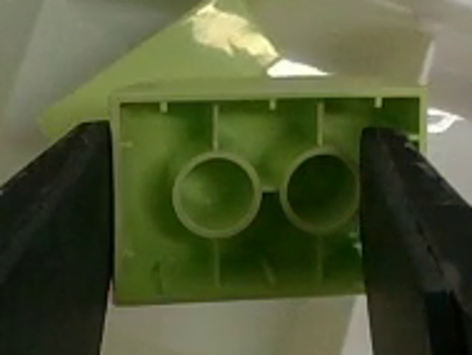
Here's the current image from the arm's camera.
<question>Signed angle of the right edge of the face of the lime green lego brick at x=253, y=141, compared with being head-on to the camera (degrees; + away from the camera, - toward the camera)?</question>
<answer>5</answer>
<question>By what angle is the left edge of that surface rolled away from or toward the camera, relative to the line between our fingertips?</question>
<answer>Toward the camera by 7 degrees.</answer>
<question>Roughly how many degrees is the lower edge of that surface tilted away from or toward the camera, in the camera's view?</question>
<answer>Away from the camera by 6 degrees.</answer>
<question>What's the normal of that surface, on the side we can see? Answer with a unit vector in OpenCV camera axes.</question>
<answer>[0.06, 0.14, -0.99]</answer>
